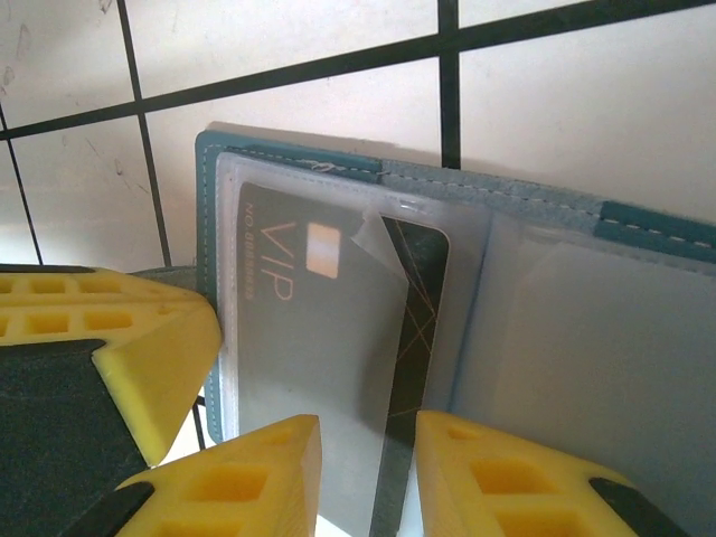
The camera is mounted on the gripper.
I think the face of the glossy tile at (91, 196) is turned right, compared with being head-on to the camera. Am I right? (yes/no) No
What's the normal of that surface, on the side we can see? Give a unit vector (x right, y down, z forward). x=-0.54, y=0.25, z=-0.81
